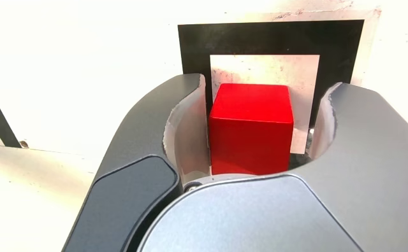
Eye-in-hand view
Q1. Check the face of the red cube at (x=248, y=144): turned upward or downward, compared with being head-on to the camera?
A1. Down

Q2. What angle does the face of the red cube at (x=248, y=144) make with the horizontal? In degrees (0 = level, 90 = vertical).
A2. 3 degrees

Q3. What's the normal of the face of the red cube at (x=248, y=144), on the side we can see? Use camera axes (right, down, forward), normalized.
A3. [-0.23, 0.52, -0.82]

